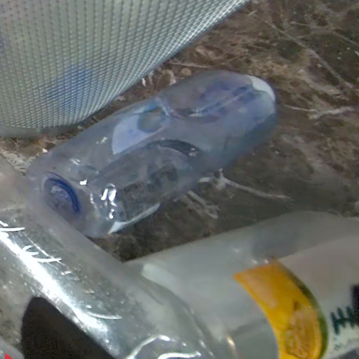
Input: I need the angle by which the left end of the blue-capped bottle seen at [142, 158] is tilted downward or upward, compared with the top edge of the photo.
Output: downward by 30°
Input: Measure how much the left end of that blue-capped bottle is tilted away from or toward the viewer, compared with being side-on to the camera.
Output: toward the viewer by 50°
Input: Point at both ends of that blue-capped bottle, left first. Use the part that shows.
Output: [45, 212] and [269, 86]
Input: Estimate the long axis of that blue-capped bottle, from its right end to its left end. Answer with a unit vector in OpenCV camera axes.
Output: [-0.52, 0.42, -0.74]
